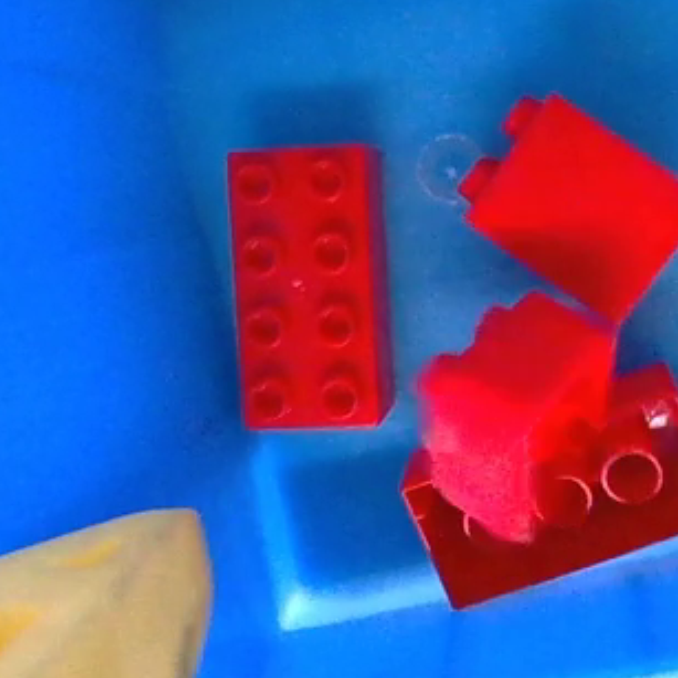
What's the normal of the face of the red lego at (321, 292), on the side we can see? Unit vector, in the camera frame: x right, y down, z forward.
[-0.16, 0.20, -0.97]

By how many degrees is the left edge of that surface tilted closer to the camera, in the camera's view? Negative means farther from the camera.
-10

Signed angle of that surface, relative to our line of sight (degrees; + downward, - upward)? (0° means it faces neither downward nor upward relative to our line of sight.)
8

